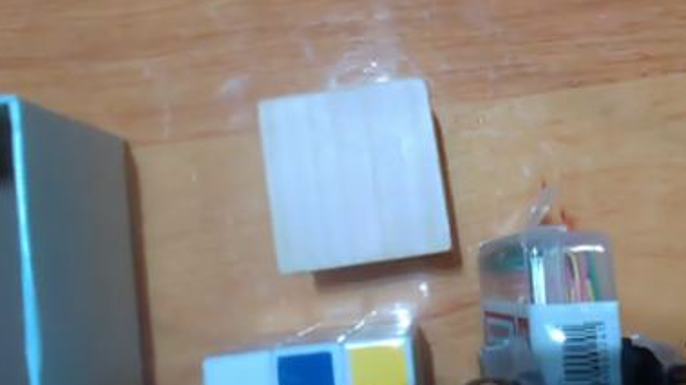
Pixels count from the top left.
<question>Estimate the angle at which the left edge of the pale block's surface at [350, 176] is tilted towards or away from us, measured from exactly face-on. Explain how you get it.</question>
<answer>Normal (right, down, forward): x=-0.12, y=-0.08, z=-0.99
Result: Away by 6 degrees.</answer>
